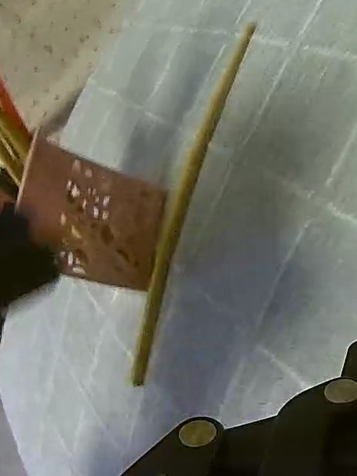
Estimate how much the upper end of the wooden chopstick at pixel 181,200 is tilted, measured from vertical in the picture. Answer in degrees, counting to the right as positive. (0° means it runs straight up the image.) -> 18
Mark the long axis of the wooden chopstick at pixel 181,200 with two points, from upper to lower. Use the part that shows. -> 252,22 and 135,385
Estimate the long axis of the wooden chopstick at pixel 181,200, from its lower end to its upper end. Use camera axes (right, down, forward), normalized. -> x=0.31, y=-0.95, z=-0.04
